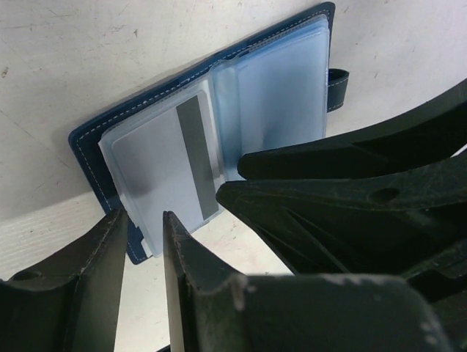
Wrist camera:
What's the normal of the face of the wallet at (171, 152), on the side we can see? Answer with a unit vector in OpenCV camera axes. [0.66, 0.47, -0.59]
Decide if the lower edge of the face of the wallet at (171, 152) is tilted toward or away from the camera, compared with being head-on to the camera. away from the camera
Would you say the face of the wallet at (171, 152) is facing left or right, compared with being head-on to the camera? right
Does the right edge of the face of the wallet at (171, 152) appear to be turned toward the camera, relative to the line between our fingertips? no
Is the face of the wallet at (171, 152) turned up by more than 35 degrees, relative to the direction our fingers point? no
